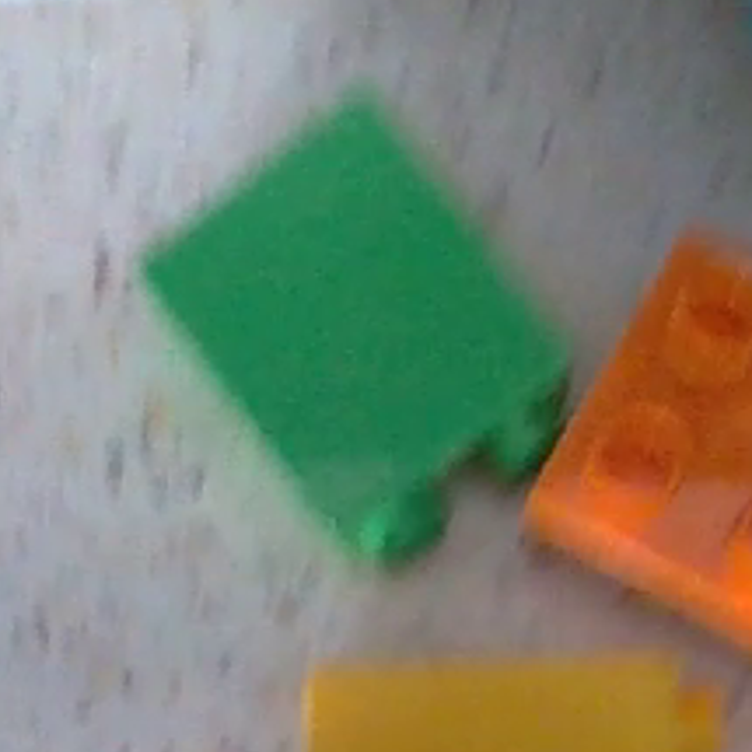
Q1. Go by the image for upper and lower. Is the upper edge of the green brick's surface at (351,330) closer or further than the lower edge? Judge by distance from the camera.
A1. further

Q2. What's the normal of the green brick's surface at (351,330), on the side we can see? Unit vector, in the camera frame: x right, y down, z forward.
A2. x=-0.09, y=-0.28, z=-0.95

